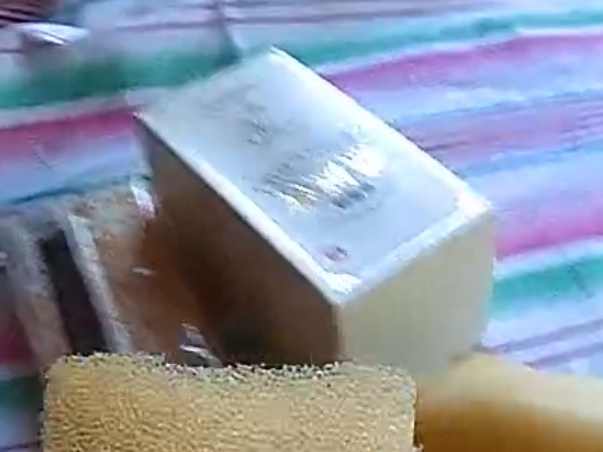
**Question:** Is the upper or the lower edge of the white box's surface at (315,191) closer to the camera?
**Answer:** Lower

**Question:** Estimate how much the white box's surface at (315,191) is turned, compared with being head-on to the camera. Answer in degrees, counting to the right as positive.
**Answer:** -7

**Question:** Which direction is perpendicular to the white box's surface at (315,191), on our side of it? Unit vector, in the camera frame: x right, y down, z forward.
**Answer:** [-0.09, -0.70, -0.71]

